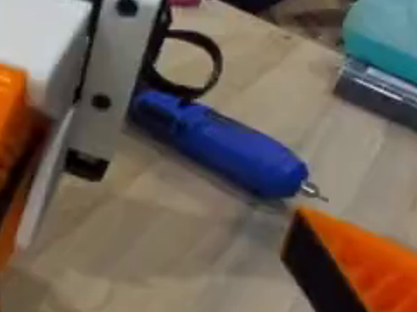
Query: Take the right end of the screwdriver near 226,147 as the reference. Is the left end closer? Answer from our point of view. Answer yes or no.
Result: no
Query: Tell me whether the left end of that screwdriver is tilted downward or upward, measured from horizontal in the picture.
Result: upward
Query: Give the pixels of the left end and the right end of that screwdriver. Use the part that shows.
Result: 134,99 and 325,200
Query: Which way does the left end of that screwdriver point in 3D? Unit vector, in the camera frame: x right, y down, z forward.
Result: (-0.85, -0.49, 0.17)
